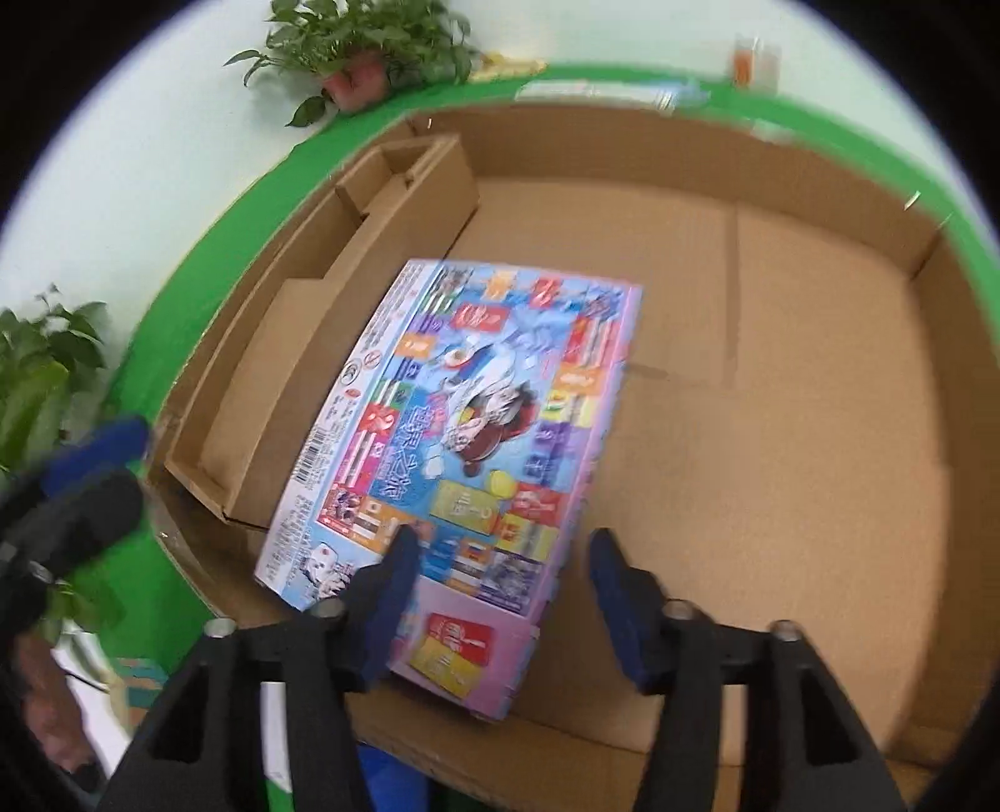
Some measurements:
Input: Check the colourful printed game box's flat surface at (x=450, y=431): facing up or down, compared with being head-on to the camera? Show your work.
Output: Normal (right, down, forward): [-0.23, -0.43, -0.87]
Result: up
